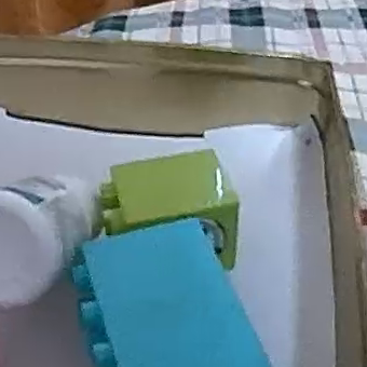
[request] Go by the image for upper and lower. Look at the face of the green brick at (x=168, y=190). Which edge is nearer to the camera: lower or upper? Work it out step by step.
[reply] Normal (right, down, forward): x=0.01, y=-0.75, z=-0.66
Result: lower
